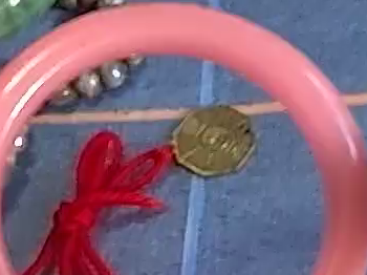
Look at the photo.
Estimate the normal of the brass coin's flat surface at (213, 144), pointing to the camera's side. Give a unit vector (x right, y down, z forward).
[-0.16, -0.50, -0.85]
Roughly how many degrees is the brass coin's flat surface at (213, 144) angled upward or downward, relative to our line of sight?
up by 30 deg
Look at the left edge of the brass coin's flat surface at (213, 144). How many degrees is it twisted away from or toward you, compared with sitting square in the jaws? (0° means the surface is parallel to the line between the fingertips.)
away by 11 deg
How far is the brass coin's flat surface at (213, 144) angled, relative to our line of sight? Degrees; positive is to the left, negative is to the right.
8
